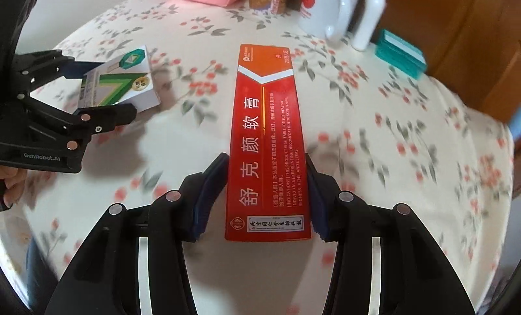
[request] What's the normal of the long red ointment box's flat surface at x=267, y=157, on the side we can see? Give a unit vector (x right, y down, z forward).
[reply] [0.06, -0.37, -0.93]
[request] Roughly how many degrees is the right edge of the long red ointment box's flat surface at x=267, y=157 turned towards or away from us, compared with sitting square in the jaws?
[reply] away from us by 3 deg
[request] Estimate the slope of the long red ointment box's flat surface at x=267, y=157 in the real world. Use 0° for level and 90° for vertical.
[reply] 4 deg
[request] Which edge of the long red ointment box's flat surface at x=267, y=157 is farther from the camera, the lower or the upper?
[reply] the upper edge
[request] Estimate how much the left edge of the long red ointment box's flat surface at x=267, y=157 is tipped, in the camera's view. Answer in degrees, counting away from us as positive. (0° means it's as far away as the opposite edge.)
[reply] -6
